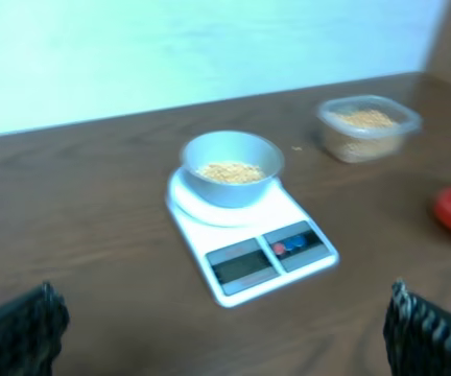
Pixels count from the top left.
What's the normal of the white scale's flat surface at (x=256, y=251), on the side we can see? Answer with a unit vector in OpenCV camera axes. x=0.11, y=-0.72, z=-0.69
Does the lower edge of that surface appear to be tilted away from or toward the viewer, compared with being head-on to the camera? Toward.
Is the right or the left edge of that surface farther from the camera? Right.
